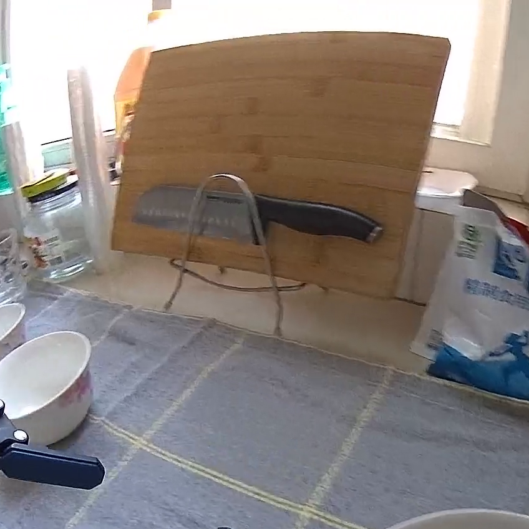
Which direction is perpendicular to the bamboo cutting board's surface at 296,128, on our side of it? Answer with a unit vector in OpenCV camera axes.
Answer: [-0.51, 0.00, -0.86]
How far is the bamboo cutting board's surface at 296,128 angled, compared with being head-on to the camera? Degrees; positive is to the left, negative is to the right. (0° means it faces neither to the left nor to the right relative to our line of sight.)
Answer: 28
